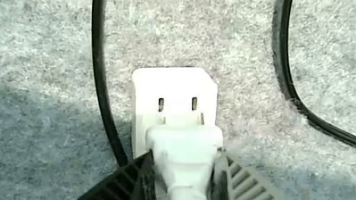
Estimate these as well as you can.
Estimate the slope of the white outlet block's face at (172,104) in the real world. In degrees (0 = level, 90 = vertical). 5°
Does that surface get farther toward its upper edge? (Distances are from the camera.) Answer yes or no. no
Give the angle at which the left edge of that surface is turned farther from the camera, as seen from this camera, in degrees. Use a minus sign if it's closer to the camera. -4
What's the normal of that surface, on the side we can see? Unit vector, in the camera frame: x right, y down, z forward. x=0.07, y=0.23, z=-0.97
